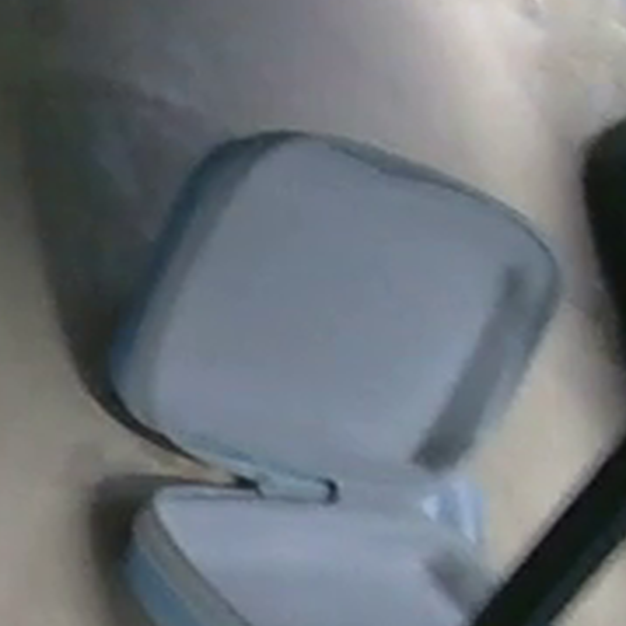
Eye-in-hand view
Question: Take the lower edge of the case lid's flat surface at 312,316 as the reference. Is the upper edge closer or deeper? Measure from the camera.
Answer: Closer

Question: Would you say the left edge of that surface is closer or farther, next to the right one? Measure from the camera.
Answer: Closer

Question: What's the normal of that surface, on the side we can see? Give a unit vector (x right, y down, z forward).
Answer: (0.76, 0.46, -0.47)

